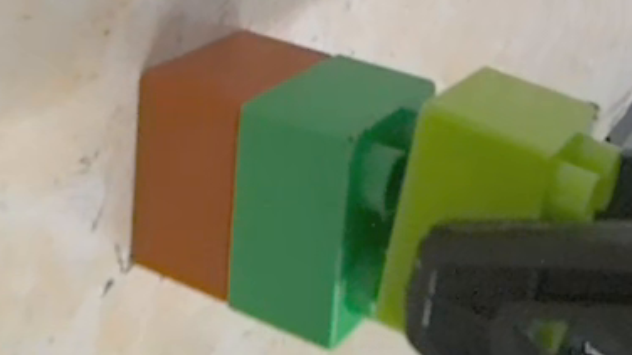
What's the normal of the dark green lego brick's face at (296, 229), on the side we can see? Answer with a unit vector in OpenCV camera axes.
[-0.48, 0.36, -0.80]
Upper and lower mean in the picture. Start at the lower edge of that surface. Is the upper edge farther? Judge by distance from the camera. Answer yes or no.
No.
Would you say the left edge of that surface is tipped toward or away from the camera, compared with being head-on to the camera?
Away from the camera.
